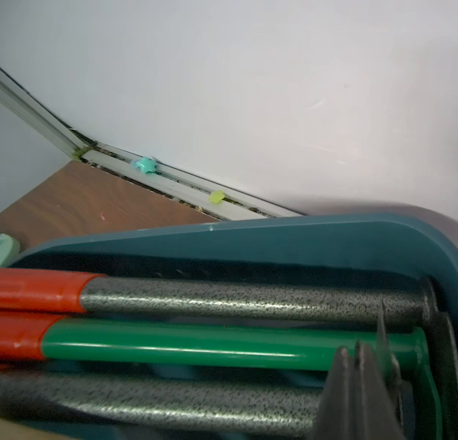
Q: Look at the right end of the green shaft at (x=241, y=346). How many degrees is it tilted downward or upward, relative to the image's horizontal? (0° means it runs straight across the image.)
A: 1° down
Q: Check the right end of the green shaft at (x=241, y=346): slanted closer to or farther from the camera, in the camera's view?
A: closer
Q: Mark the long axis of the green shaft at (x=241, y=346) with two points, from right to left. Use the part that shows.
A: (x=376, y=349) and (x=40, y=342)
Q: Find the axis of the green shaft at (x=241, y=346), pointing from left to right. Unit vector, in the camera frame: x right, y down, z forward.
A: [0.91, 0.02, -0.42]
